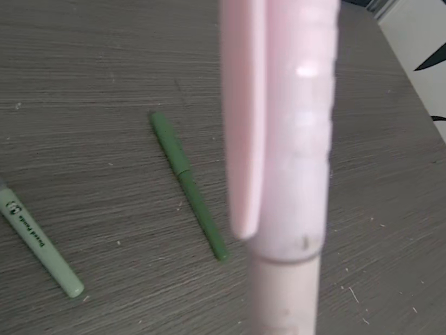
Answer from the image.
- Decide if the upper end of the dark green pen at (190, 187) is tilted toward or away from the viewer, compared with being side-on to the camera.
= away
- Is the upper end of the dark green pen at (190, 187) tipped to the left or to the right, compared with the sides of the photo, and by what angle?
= 25° left
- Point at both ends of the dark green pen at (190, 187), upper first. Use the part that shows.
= (155, 111) and (223, 260)
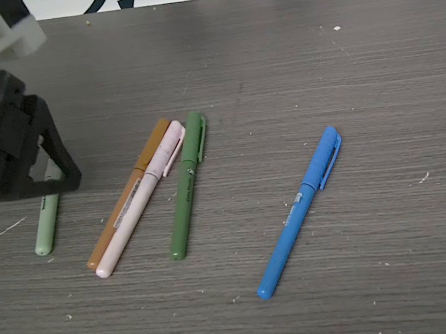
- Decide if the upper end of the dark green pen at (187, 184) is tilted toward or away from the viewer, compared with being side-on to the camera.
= away
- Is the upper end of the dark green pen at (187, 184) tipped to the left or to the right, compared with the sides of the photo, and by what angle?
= 8° right
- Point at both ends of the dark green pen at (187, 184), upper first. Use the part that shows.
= (197, 111) and (176, 259)
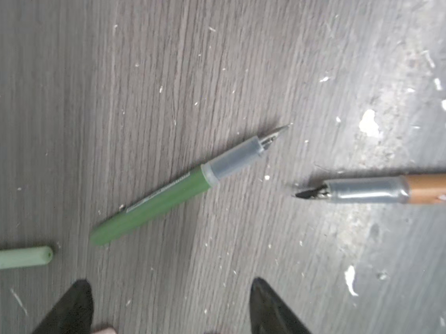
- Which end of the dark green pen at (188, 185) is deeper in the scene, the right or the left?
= left
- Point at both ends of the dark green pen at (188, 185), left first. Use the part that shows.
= (90, 240) and (288, 129)
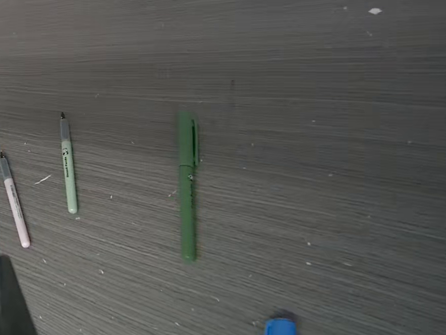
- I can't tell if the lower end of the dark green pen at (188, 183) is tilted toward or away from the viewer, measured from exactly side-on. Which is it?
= toward
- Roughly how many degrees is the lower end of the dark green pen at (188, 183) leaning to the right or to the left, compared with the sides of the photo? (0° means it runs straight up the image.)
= 0°
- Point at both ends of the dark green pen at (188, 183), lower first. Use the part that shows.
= (188, 260) and (188, 112)
